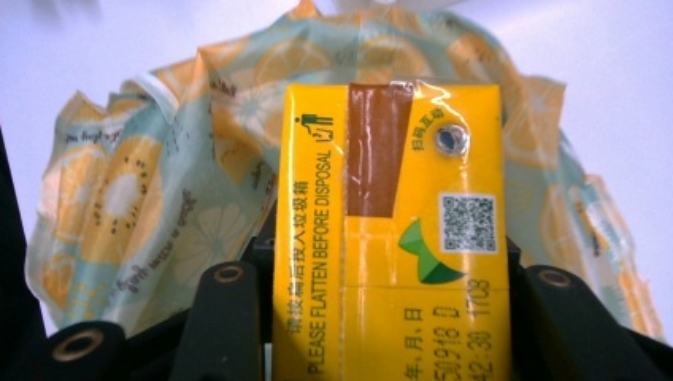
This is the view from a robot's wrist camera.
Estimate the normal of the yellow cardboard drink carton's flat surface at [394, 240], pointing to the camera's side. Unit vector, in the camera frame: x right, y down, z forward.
(-0.06, -0.11, -0.99)
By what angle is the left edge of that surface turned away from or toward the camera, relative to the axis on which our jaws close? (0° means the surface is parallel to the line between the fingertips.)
Away by 4 degrees
